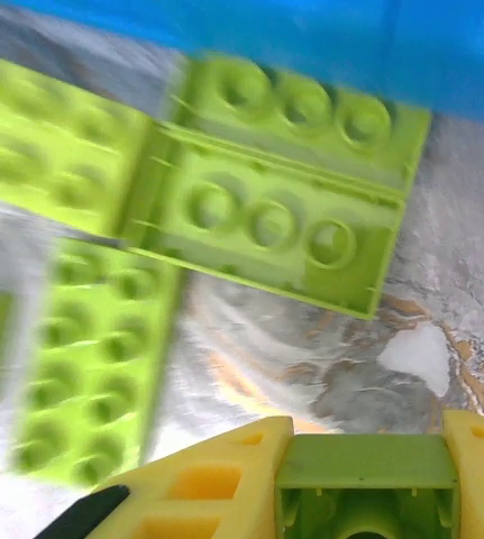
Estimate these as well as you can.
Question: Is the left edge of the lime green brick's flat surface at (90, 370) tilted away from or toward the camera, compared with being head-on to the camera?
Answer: Away from the camera

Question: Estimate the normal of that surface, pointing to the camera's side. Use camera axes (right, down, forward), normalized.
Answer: x=-0.25, y=0.00, z=-0.97

